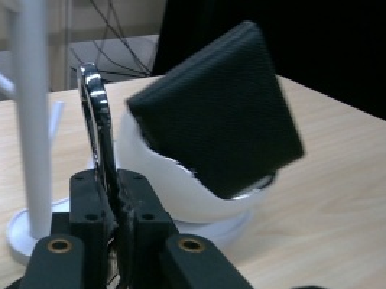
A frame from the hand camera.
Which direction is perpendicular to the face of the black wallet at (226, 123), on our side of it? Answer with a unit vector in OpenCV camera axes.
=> (0.37, 0.30, -0.88)
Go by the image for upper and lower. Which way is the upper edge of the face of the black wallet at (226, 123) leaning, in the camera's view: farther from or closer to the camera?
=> closer
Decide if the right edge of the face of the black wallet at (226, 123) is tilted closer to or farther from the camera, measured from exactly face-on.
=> farther
